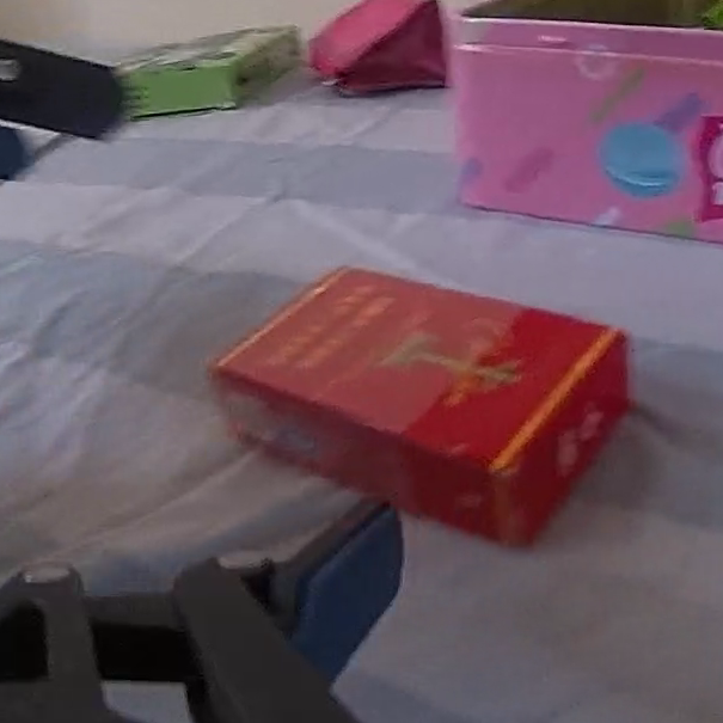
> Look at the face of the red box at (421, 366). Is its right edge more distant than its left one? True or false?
false
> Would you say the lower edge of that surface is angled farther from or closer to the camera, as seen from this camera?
closer
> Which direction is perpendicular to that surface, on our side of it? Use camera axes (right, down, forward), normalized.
x=-0.19, y=-0.81, z=-0.55
